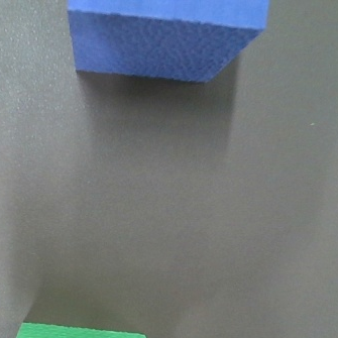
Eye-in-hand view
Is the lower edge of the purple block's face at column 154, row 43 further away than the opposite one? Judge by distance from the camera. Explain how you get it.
Normal (right, down, forward): (-0.09, 0.99, -0.08)
Result: Yes.
